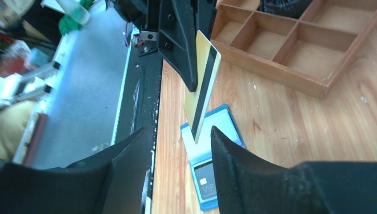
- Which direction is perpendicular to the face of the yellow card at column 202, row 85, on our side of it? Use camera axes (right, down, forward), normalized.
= x=-0.95, y=0.01, z=-0.30
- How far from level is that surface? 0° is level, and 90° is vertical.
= 48°.
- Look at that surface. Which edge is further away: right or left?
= The left edge.
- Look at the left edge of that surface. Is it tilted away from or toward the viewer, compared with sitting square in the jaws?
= Away from the viewer.
